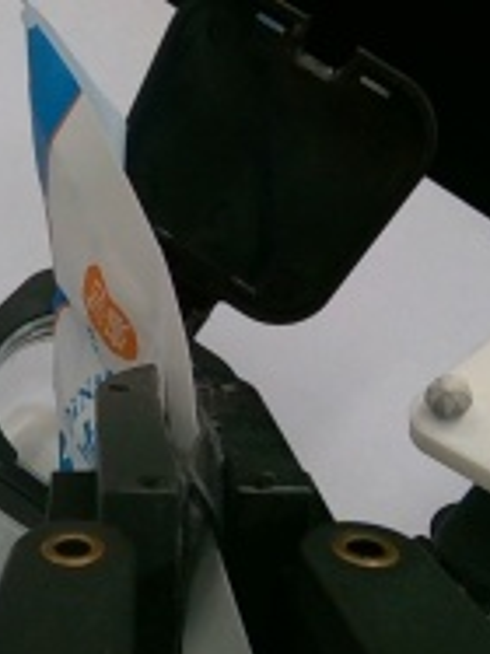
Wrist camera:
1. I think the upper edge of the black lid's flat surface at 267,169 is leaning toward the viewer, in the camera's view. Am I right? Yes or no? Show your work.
Normal (right, down, forward): x=-0.33, y=0.40, z=-0.85
Result: Yes.
